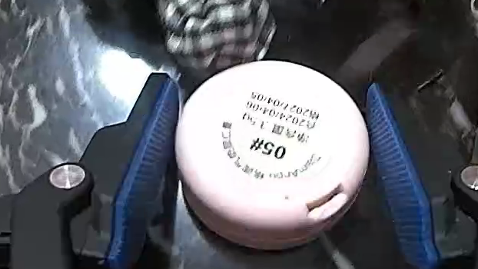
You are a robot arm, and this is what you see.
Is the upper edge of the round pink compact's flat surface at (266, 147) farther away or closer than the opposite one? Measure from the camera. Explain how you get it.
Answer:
Normal (right, down, forward): x=0.00, y=-0.33, z=-0.94
Result: farther away
